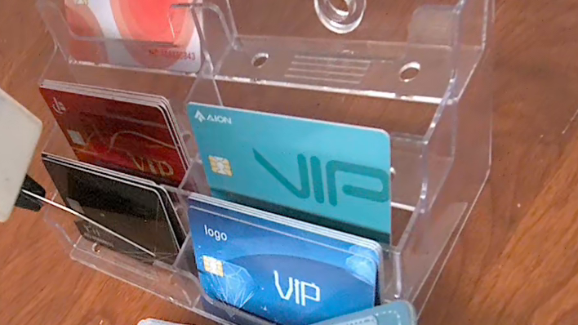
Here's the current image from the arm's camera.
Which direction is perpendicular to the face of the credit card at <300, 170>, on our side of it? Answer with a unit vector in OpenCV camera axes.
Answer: [-0.51, 0.54, -0.67]
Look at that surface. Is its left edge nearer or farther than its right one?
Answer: Farther.
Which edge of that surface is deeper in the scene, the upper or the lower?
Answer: Lower.
